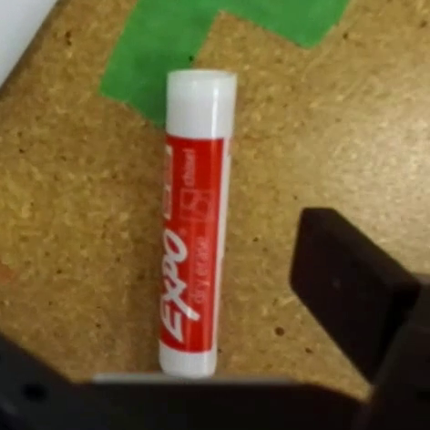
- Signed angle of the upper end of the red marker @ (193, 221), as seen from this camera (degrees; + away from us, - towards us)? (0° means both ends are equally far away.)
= -20
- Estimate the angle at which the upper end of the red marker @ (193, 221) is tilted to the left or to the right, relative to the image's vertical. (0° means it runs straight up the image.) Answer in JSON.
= {"direction": "right", "degrees": 3}
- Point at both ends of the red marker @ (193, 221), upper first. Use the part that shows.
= (201, 69) and (185, 378)
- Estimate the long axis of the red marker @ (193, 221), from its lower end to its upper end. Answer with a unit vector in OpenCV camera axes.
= x=0.07, y=-0.95, z=-0.32
